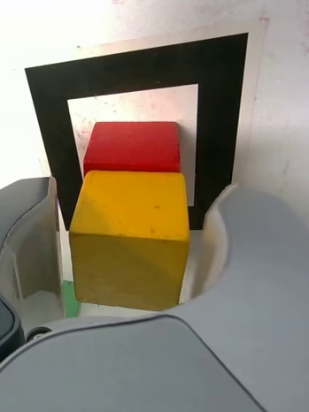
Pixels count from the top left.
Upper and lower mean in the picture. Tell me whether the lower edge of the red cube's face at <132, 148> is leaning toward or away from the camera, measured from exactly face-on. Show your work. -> Normal (right, down, forward): x=0.06, y=-0.78, z=-0.62
Result: toward
